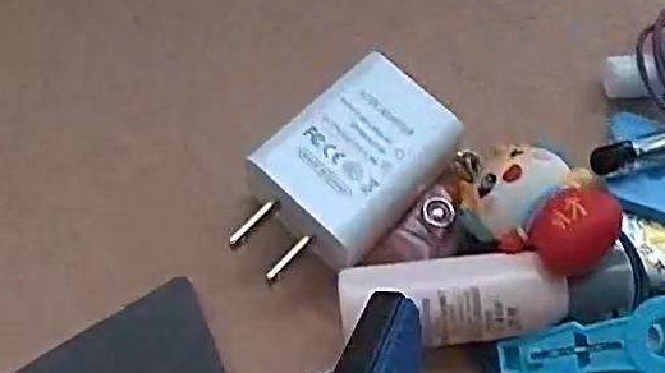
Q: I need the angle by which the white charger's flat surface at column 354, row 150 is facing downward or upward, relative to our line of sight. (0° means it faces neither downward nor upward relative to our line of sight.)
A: 26 degrees upward
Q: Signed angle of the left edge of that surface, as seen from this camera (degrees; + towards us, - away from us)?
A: 6
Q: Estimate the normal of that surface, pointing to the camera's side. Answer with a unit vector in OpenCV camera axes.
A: [0.06, -0.39, -0.92]
